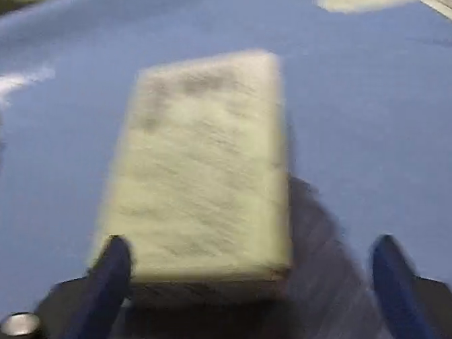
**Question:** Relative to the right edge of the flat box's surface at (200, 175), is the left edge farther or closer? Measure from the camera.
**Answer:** Farther

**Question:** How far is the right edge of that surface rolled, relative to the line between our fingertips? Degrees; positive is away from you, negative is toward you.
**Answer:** -13

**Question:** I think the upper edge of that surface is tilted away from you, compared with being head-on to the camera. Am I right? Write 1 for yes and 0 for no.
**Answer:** 1

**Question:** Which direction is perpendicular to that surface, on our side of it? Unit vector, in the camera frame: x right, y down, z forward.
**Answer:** (-0.26, -0.57, -0.78)

